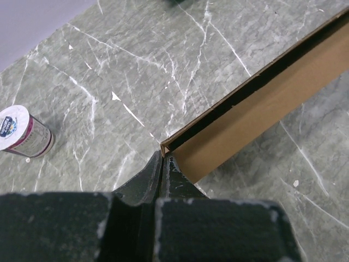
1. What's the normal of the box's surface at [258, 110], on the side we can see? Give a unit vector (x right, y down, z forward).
x=0.07, y=0.01, z=-1.00
